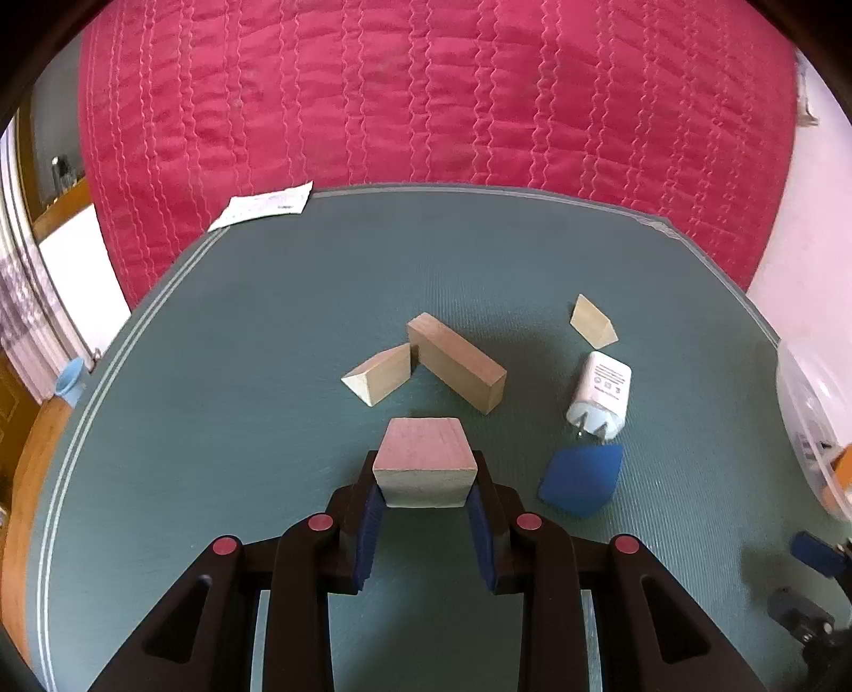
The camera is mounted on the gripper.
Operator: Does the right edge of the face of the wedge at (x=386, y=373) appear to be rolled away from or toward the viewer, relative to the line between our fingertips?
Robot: Away
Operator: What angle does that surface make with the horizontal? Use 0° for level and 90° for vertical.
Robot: 89°
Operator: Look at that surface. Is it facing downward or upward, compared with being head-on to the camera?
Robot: Down
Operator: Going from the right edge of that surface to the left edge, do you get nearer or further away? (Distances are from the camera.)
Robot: Nearer
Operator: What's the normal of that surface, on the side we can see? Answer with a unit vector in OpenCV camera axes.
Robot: x=0.70, y=0.49, z=-0.51
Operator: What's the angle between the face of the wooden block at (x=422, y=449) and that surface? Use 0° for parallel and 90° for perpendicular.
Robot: 67°
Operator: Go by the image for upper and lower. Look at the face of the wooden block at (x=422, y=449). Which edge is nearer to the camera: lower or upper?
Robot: Lower
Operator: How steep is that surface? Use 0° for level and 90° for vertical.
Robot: 32°
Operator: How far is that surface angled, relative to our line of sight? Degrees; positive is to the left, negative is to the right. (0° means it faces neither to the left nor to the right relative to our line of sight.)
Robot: 3
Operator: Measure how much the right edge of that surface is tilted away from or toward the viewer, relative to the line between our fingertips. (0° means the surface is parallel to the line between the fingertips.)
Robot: Toward by 2°
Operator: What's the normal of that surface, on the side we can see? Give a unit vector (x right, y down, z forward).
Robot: x=-0.02, y=-0.98, z=-0.21
